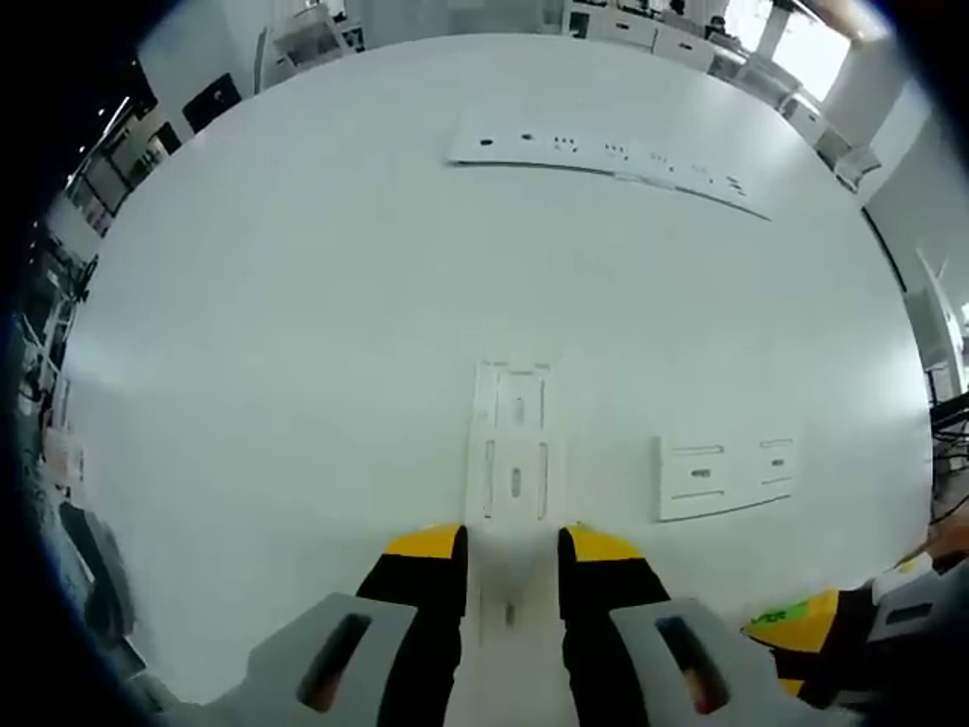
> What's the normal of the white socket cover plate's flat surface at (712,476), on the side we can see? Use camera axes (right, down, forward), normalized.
x=-0.05, y=-0.33, z=-0.94
